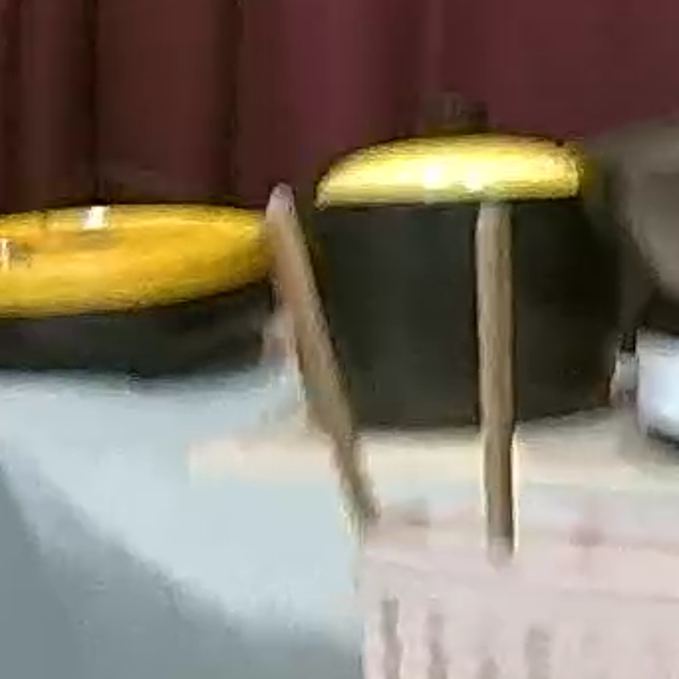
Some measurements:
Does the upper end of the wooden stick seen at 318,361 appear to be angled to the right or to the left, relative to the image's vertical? left
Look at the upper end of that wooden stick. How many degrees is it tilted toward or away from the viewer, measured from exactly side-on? toward by 11 degrees
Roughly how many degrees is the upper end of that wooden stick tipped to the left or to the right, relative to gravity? left by 14 degrees
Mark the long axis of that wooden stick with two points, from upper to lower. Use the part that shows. 273,189 and 369,532
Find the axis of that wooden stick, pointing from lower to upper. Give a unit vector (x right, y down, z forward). x=-0.27, y=-0.95, z=-0.18
